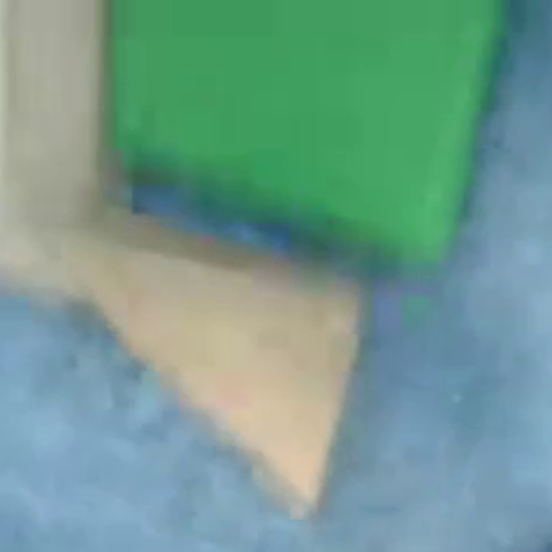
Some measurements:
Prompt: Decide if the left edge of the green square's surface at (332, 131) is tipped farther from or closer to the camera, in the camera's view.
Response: farther

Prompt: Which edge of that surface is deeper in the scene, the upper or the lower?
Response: lower

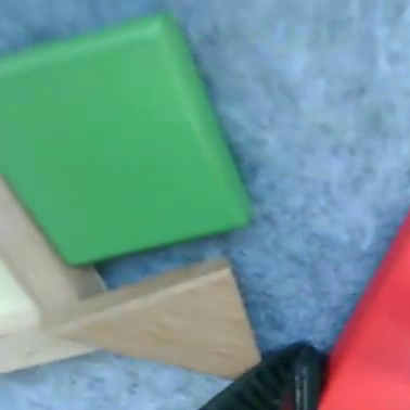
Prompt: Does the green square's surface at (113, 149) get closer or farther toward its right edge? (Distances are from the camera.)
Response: closer

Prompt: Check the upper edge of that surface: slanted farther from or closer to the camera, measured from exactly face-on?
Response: closer

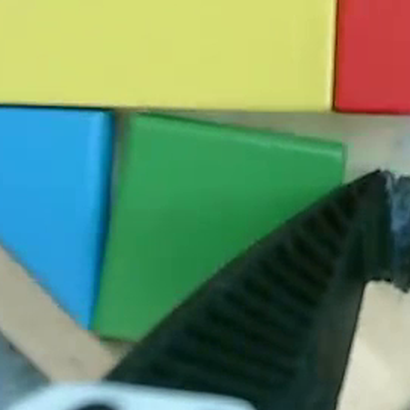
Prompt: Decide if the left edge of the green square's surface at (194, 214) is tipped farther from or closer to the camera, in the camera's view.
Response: farther

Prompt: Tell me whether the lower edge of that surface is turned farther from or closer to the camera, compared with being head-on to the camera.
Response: farther

